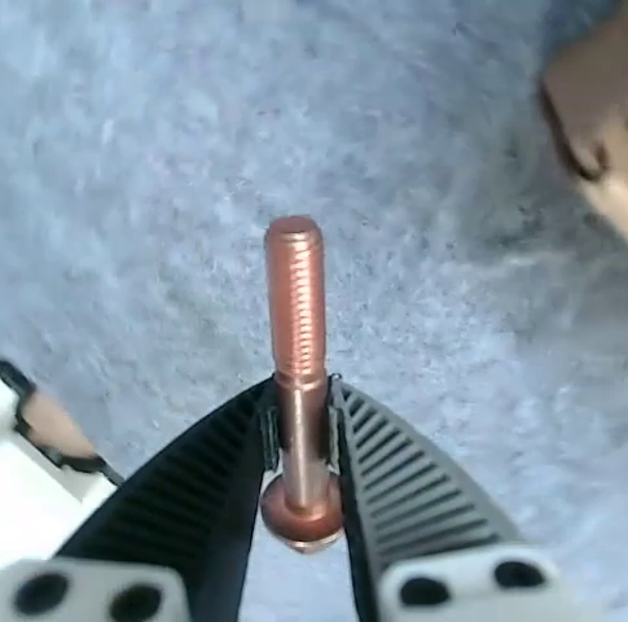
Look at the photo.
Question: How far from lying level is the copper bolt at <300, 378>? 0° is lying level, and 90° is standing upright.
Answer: 4 degrees

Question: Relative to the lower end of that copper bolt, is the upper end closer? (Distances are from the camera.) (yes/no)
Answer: yes

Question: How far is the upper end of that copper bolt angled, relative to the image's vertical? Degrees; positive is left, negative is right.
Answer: 2

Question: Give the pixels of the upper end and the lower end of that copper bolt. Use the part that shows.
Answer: <295, 216> and <305, 551>

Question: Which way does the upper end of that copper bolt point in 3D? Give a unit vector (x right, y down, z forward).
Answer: [-0.01, -0.88, -0.47]

